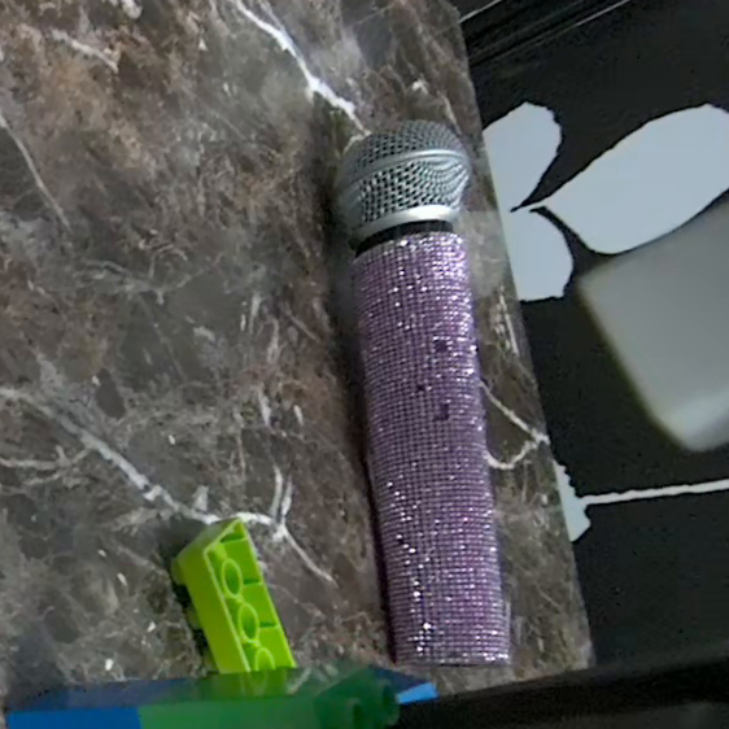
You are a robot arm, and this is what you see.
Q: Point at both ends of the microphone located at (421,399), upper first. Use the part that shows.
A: (392,126) and (448,663)
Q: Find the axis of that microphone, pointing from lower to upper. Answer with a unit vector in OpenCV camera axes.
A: x=-0.13, y=-0.94, z=0.31
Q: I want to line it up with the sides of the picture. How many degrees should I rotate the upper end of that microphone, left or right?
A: Turn it right by 6 degrees.
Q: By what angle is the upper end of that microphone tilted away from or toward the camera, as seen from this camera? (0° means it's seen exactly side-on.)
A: Away by 17 degrees.
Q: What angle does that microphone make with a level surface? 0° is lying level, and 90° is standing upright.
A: 3 degrees.
